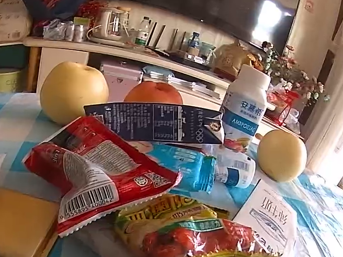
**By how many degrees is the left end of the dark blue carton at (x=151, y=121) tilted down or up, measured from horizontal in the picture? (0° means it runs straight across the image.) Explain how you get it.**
Ends: left (x=83, y=116); right (x=218, y=132)
Result: 7 degrees up

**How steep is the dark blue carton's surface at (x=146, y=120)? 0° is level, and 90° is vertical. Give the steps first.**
Normal (right, down, forward): (0.14, -0.10, -0.99)
Up: (0.33, -0.88, -0.33)
Result: 62 degrees

